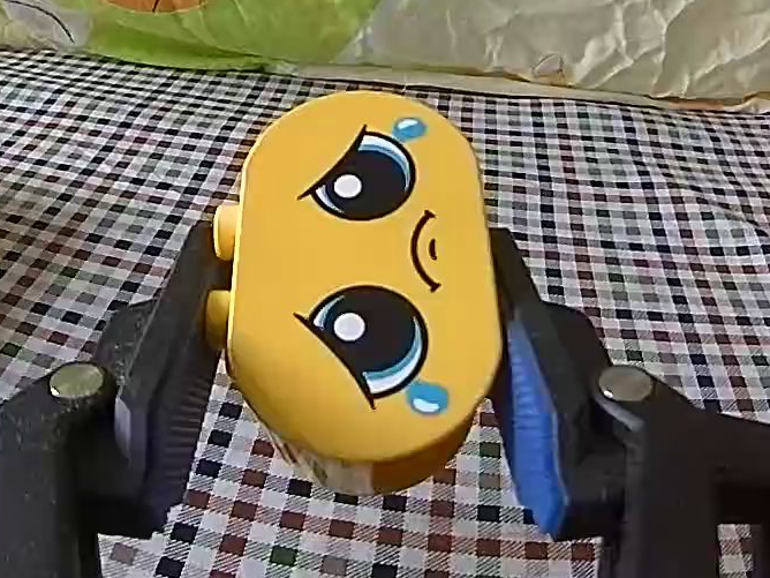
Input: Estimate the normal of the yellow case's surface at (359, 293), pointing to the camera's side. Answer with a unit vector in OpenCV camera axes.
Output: (0.00, -0.43, -0.90)
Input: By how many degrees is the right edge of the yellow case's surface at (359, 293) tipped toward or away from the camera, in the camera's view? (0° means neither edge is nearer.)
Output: toward by 2 degrees
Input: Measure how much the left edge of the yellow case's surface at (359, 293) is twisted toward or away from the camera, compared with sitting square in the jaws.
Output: away by 3 degrees
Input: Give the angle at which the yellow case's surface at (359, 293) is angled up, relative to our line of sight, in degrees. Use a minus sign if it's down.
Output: 25
